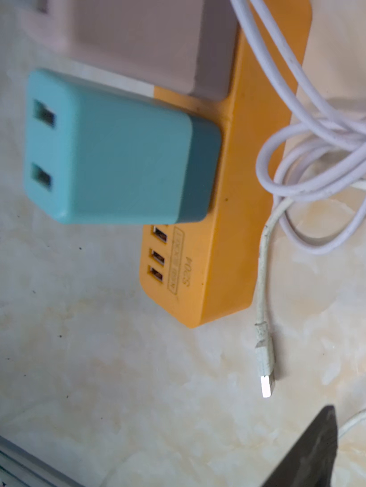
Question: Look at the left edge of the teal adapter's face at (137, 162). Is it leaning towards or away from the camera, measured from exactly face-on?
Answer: Towards

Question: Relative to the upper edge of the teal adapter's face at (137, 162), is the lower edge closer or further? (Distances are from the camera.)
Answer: Further

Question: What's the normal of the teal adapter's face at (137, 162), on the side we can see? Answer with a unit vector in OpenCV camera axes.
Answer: (0.47, 0.41, -0.78)

